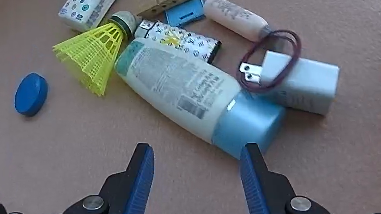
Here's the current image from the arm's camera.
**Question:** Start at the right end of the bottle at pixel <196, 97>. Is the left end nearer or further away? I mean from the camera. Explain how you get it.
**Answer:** Ends: left <123, 50>; right <270, 143>
Axis, right to left (right, down, forward): x=-0.71, y=-0.48, z=0.51
Result: further away

